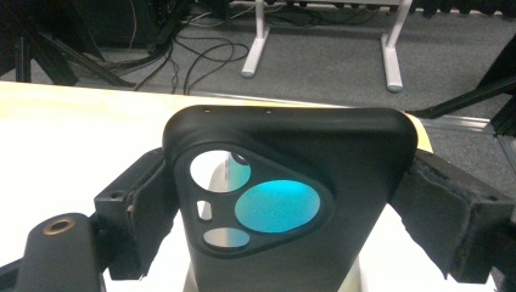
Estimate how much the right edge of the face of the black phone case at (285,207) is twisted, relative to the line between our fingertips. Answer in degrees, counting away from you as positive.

2

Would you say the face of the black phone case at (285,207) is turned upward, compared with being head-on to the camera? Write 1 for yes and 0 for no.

0

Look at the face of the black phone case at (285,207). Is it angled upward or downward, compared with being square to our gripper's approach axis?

Down

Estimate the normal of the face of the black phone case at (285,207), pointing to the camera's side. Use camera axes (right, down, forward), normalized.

(0.04, 0.53, -0.85)

